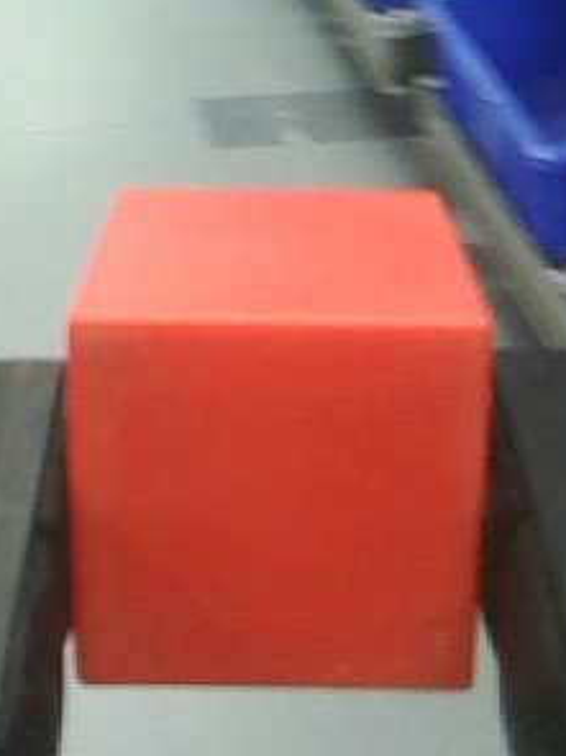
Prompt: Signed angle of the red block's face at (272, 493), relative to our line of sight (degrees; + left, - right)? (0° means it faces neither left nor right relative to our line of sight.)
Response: -1

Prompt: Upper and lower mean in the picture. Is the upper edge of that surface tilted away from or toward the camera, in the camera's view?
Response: Toward.

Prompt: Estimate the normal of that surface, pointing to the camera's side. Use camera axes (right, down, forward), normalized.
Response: (0.03, 0.53, -0.85)

